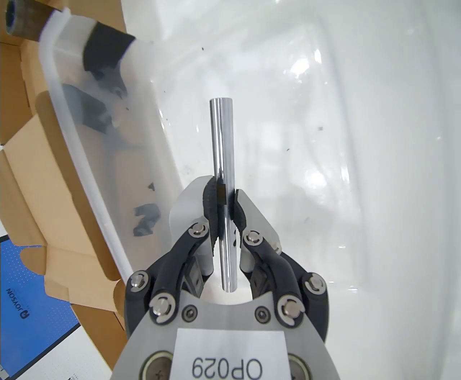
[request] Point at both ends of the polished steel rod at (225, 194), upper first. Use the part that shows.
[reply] (222, 97) and (229, 292)
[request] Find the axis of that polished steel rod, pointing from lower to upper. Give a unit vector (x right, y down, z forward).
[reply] (-0.03, -0.98, -0.22)
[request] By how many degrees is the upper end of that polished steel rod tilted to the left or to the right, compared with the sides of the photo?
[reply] 2 degrees left
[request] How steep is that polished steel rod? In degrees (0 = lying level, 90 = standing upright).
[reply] 1 degree
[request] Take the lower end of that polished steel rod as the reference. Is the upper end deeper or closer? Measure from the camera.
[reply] closer
